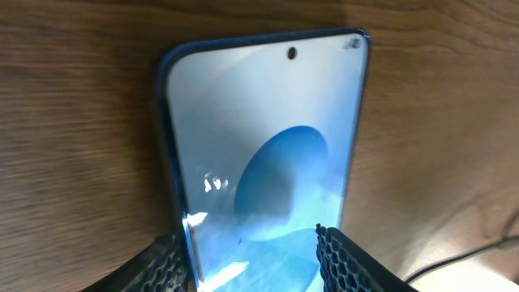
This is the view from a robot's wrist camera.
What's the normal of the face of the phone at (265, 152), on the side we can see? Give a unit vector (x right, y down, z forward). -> x=0.52, y=0.33, z=-0.79
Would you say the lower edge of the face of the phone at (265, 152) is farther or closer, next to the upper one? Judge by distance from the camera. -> Farther.
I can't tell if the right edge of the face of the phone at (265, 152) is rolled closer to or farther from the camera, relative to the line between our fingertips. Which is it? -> Farther from the camera.
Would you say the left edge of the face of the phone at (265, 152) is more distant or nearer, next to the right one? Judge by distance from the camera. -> Nearer.
